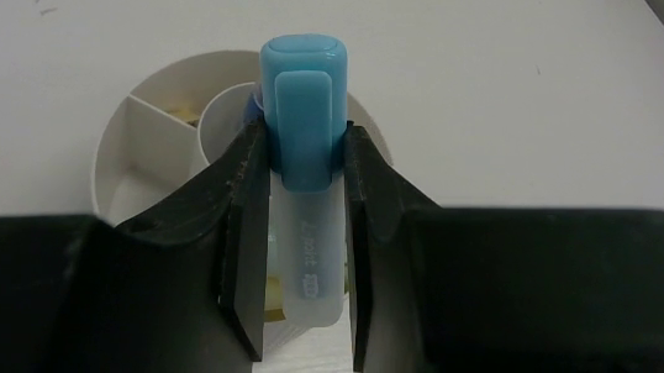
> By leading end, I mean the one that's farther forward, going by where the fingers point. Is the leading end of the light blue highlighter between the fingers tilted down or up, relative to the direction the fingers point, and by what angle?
70° up
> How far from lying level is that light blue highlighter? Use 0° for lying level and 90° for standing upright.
64°
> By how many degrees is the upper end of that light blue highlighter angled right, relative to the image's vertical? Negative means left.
-3
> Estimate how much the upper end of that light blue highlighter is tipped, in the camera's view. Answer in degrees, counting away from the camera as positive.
-45
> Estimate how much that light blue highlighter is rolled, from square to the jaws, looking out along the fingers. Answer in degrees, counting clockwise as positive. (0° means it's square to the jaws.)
0
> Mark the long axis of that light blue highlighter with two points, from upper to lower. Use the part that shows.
(298, 35) and (314, 327)
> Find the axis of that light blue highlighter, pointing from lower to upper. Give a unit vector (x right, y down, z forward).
[-0.01, -0.73, -0.68]
